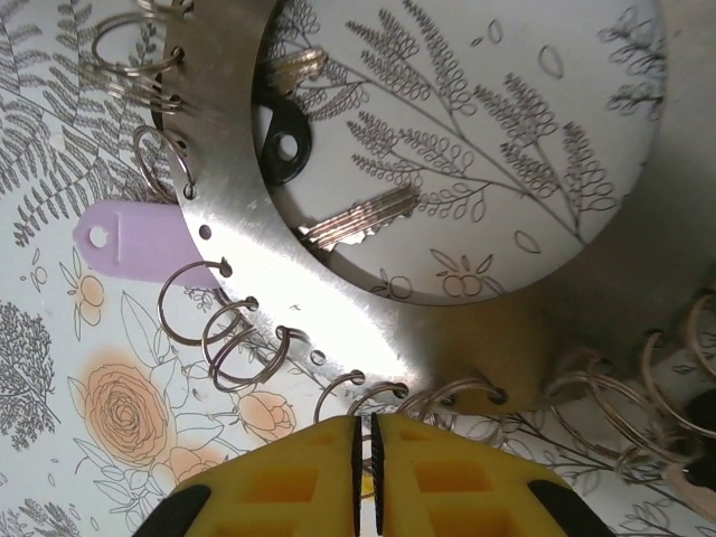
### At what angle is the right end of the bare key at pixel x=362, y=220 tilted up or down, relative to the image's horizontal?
25 degrees up.

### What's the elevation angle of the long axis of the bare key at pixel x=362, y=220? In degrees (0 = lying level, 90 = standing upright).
4 degrees.

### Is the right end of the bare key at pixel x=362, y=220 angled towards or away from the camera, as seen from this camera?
Towards the camera.

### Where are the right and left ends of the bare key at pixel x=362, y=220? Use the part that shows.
x=420, y=193 and x=304, y=247

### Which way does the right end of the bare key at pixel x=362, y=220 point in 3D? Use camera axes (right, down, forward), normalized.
[0.87, -0.37, -0.32]

